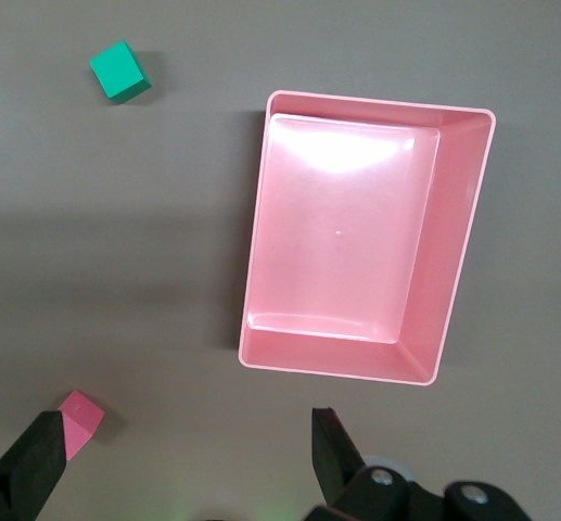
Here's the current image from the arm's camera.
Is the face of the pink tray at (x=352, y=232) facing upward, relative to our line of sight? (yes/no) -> No.
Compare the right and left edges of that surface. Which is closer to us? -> Left.
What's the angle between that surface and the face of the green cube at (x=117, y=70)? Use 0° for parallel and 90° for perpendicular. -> 1 degree.
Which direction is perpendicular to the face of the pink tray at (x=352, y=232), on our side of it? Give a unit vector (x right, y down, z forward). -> [0.08, 0.24, -0.97]
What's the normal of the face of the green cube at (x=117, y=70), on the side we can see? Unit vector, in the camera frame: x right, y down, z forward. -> [0.08, 0.22, -0.97]
